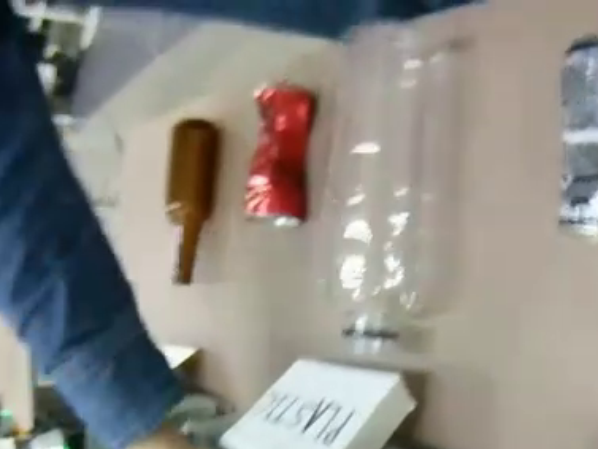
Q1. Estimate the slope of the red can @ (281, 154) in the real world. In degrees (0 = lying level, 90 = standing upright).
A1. 2°

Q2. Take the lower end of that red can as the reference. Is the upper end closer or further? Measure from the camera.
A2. further

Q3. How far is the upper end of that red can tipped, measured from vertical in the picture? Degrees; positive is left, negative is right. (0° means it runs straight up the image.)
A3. -6

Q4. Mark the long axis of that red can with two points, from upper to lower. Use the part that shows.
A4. (289, 84) and (274, 224)

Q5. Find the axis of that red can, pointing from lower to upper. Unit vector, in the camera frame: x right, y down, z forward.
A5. x=0.08, y=-0.98, z=0.17

